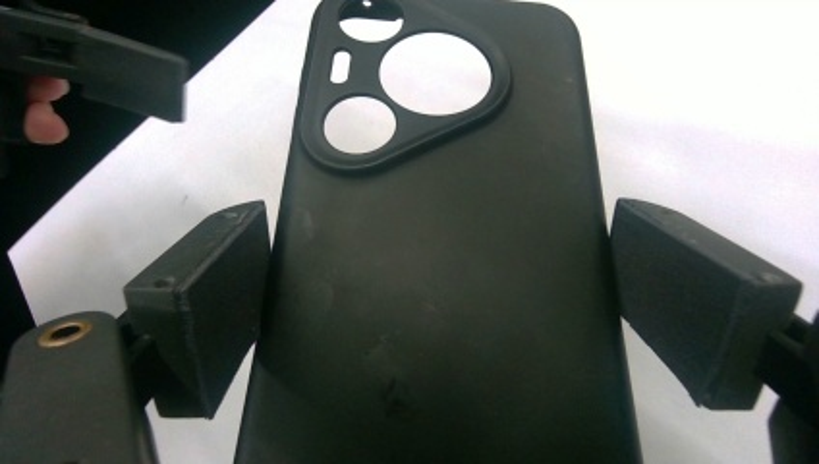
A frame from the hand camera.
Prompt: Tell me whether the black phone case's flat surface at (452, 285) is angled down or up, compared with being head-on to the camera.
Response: up

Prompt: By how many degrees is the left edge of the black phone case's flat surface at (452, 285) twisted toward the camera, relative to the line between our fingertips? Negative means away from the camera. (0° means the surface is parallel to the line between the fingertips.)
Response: -1

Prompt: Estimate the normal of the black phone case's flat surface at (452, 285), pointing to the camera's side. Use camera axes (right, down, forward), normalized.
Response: x=-0.02, y=-0.39, z=-0.92

